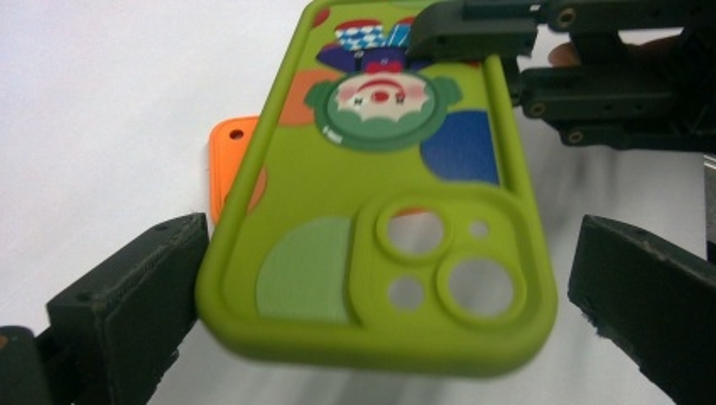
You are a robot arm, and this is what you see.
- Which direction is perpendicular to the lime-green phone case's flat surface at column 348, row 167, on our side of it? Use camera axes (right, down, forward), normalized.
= x=-0.09, y=-0.57, z=-0.81
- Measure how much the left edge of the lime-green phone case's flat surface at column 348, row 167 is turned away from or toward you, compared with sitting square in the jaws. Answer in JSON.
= {"direction": "away", "degrees": 5}
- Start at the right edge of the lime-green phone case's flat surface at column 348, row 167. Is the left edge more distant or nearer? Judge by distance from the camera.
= More distant.
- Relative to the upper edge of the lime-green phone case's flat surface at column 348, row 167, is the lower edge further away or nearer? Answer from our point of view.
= Nearer.
